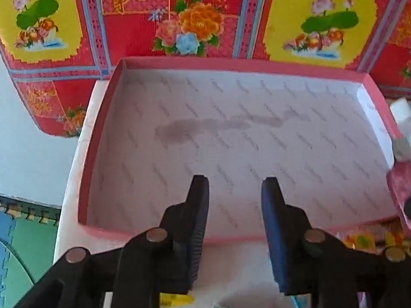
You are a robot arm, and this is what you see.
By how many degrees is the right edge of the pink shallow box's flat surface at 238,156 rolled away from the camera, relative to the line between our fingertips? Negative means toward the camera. 7
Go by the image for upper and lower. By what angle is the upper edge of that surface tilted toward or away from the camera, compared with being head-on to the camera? Away by 32°
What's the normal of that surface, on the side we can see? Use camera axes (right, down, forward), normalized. x=0.06, y=-0.53, z=-0.85
